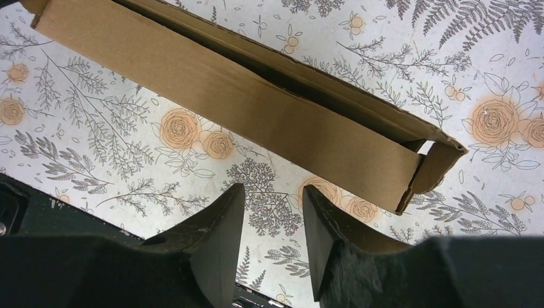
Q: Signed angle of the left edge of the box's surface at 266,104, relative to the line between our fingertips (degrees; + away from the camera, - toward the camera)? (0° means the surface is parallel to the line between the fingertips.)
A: 4
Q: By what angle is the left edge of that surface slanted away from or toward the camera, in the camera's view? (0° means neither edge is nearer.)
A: 6 deg away from the camera
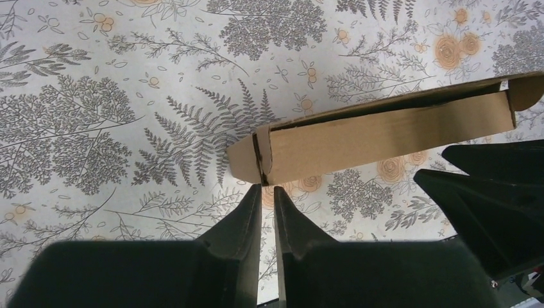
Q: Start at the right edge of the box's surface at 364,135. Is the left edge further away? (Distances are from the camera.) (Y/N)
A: N
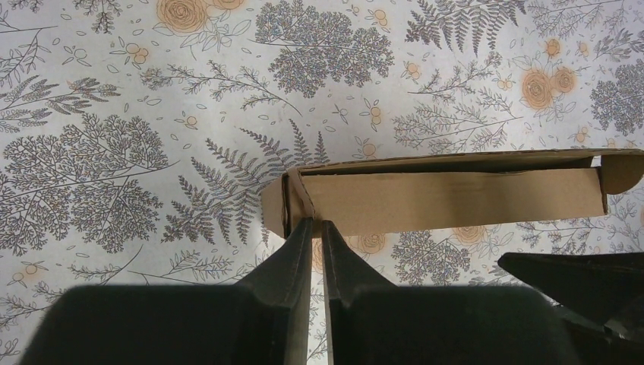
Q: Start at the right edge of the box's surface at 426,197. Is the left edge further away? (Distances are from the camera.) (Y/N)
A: N
